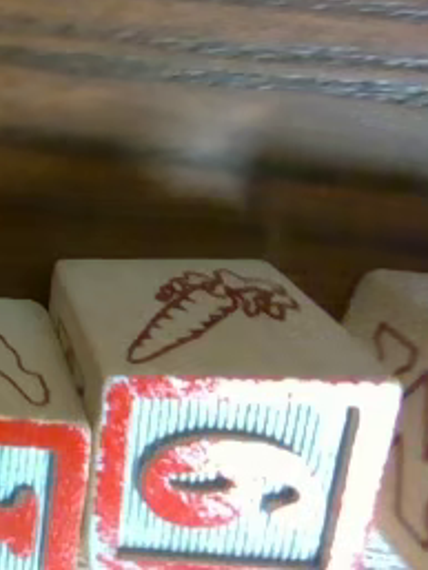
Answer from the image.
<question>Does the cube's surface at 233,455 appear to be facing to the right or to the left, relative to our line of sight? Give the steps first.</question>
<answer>Normal (right, down, forward): (0.38, 0.35, -0.85)
Result: right</answer>
